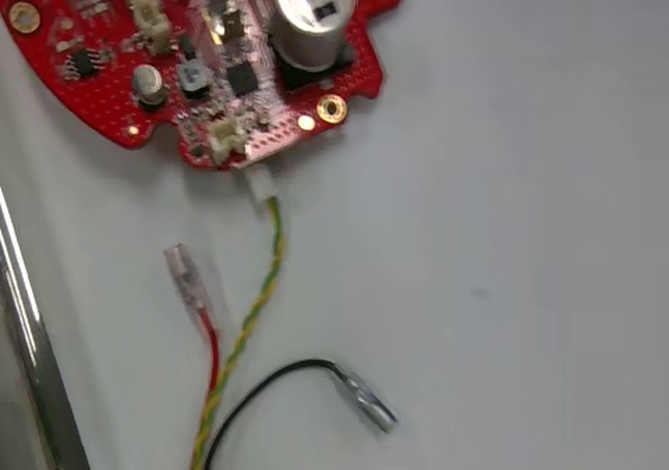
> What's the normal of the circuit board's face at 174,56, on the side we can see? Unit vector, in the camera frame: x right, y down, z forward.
(0.14, -0.21, -0.97)
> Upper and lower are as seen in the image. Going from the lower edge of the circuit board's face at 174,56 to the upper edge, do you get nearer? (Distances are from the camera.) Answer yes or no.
No
